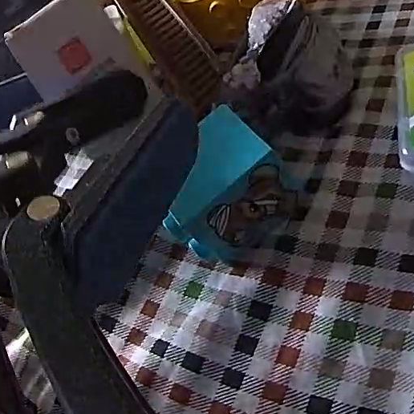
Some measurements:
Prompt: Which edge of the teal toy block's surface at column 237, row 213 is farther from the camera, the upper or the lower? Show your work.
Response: Normal (right, down, forward): (0.45, 0.57, -0.69)
Result: The lower edge.

